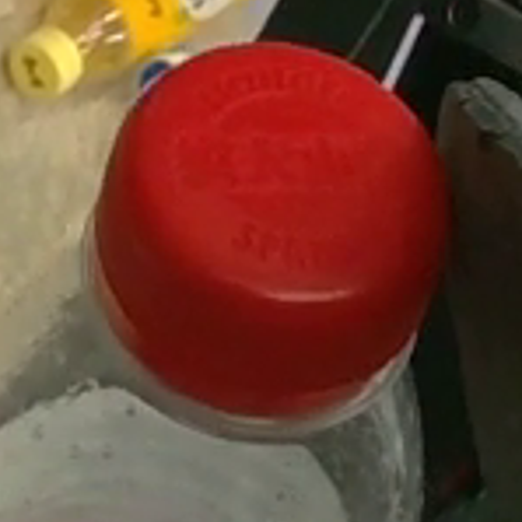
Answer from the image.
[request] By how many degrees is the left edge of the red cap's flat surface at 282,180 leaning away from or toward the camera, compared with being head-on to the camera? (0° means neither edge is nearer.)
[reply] 16° toward
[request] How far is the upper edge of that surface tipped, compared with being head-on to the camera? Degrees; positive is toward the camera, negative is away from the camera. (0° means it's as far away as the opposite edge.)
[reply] -32
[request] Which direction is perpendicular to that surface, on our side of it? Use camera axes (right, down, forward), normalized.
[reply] (0.23, -0.47, -0.85)
